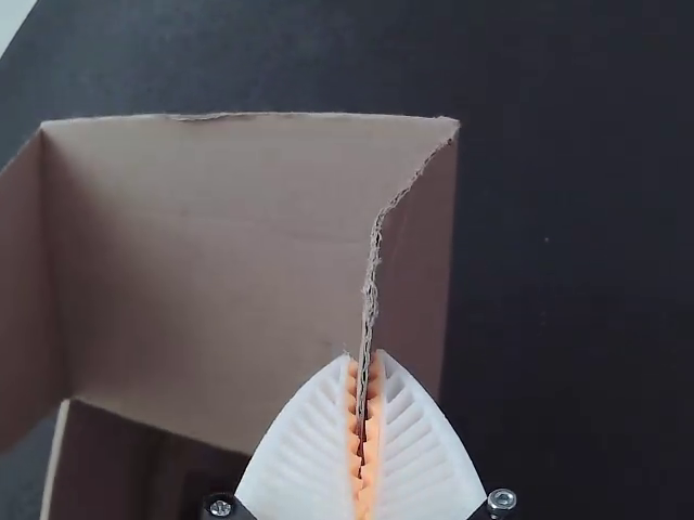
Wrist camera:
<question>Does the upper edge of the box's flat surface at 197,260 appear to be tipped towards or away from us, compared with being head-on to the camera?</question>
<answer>Towards</answer>
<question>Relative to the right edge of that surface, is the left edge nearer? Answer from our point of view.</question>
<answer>No</answer>
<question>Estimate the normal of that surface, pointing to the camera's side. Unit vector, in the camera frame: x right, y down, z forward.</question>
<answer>x=-0.25, y=0.23, z=-0.94</answer>
